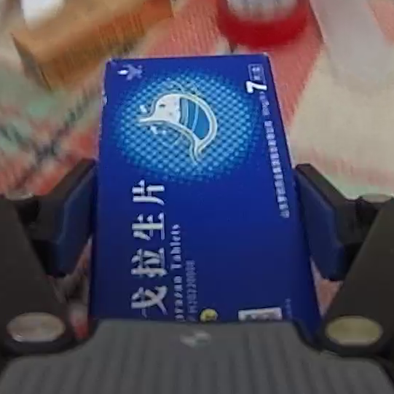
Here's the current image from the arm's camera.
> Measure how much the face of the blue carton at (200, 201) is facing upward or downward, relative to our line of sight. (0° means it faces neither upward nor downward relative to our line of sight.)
Up by 30°.
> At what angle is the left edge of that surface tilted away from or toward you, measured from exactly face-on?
Away by 2°.
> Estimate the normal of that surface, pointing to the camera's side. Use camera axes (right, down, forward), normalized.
x=-0.03, y=-0.51, z=-0.86
